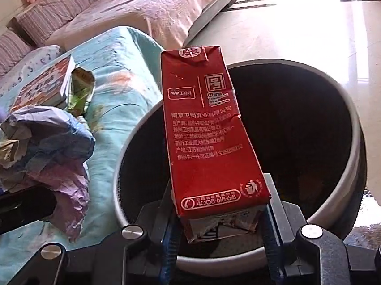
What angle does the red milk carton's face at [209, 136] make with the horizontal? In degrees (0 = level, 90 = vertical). 26 degrees
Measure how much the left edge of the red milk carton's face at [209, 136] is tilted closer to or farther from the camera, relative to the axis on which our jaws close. 4 degrees closer
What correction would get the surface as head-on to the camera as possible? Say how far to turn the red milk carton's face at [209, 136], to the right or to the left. Turn it 3 degrees left
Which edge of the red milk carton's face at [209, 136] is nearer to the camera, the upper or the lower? Lower
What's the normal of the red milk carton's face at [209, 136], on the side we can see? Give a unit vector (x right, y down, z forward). (-0.01, -0.54, -0.84)
